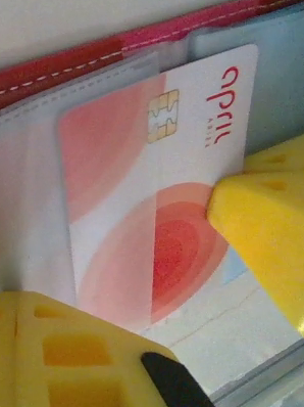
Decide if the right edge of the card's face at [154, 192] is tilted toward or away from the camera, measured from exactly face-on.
away
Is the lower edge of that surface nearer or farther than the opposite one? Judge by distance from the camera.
farther
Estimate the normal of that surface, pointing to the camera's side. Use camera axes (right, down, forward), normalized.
[0.68, 0.47, -0.57]
